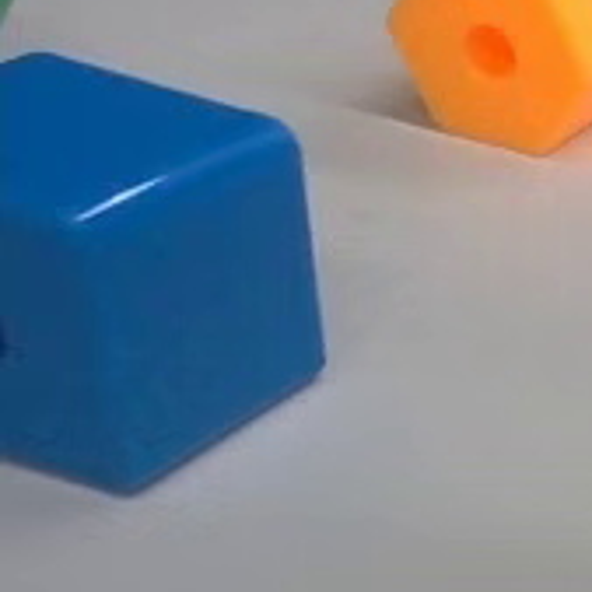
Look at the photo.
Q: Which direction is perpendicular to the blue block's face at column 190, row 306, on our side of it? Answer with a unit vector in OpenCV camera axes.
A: [0.77, 0.24, -0.59]
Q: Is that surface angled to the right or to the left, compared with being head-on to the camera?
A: To the right.
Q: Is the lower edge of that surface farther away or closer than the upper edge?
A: Farther away.
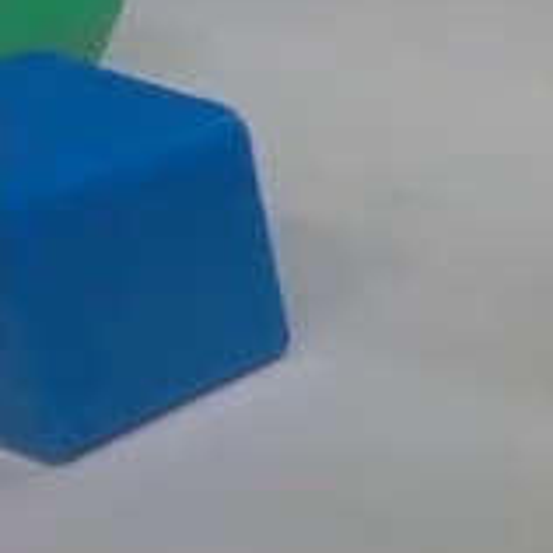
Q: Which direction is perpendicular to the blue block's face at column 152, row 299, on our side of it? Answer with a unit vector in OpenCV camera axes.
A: [0.66, 0.25, -0.71]
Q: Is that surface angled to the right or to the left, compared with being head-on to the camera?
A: To the right.
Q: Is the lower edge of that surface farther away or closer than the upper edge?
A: Farther away.
